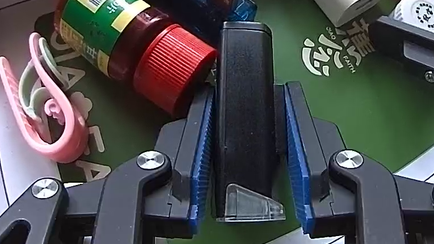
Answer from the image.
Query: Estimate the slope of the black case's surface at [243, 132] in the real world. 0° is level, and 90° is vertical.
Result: 7 degrees
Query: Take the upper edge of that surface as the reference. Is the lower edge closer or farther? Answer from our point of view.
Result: closer
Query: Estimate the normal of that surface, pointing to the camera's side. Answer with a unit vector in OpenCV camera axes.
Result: (-0.06, -0.24, -0.97)
